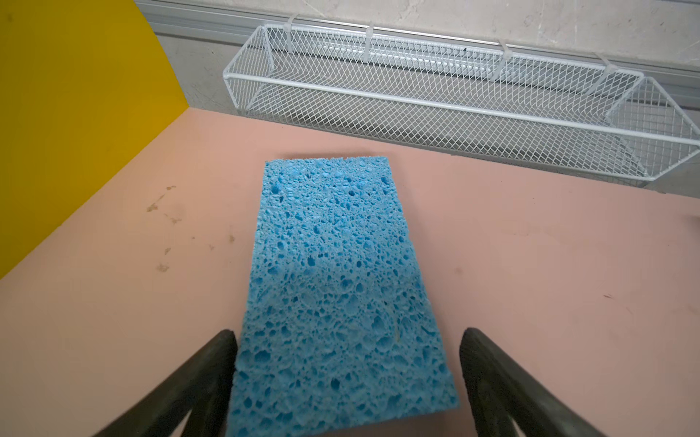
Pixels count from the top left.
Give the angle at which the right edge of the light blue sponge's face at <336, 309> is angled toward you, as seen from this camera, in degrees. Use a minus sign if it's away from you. -2
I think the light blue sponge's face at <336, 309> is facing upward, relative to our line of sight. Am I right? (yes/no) yes
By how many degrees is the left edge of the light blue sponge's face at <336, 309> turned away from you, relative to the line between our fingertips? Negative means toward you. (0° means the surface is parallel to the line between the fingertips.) -4
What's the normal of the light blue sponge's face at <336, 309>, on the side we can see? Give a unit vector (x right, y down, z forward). (0.07, -0.61, -0.79)
